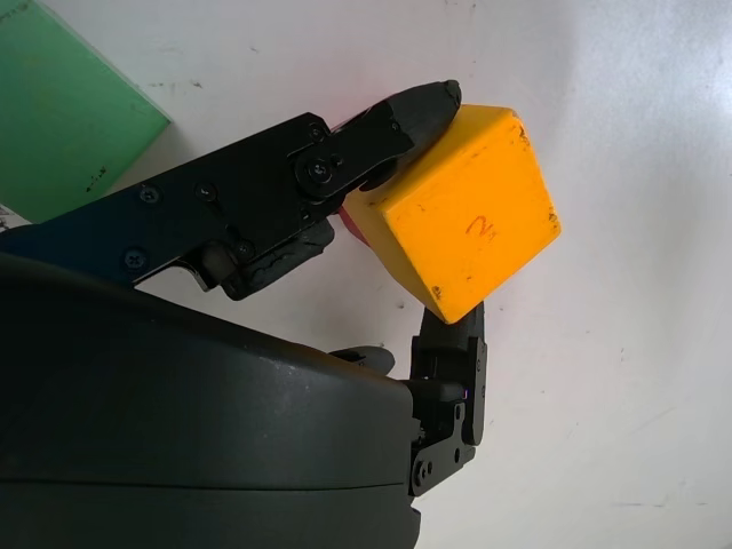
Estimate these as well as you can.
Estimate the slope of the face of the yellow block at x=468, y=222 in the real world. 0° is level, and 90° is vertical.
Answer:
1 deg
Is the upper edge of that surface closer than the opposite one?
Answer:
yep
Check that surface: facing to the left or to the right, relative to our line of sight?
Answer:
right
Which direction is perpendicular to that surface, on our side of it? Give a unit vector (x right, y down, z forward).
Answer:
[0.39, 0.36, -0.85]
